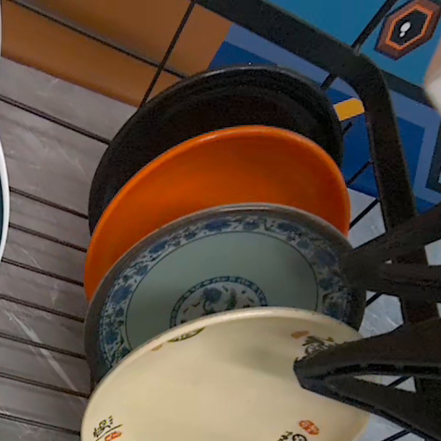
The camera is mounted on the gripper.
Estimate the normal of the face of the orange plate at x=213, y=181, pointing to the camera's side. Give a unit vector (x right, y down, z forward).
[0.23, 0.47, -0.85]
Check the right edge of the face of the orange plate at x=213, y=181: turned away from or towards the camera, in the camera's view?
away
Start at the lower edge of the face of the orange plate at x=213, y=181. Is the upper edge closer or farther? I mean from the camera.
closer
